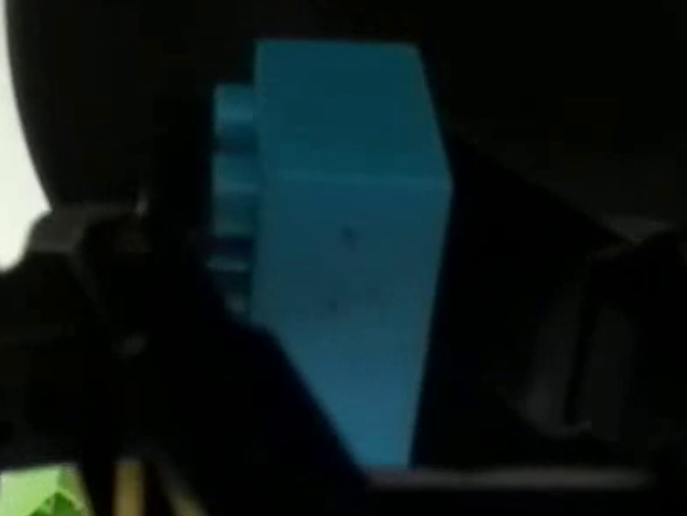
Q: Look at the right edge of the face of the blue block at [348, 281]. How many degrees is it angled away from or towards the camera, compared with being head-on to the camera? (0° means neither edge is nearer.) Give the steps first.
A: Normal (right, down, forward): (0.11, 0.46, -0.88)
Result: away from the camera by 7°
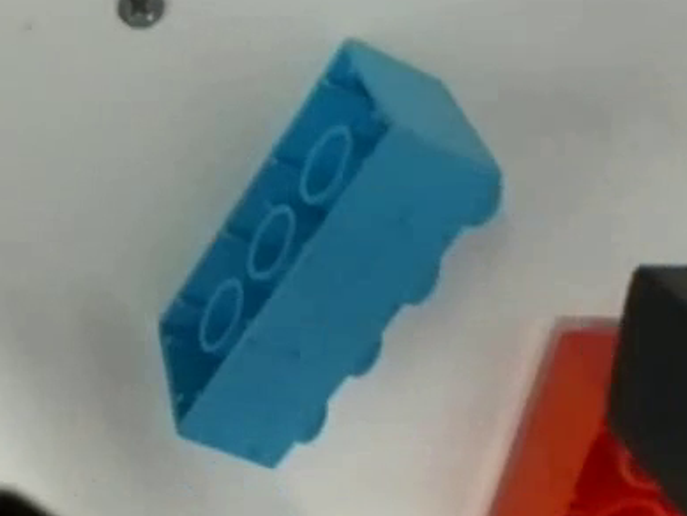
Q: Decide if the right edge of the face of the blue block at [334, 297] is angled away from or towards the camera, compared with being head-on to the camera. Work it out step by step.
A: Normal (right, down, forward): (0.23, 0.56, -0.79)
Result: away from the camera
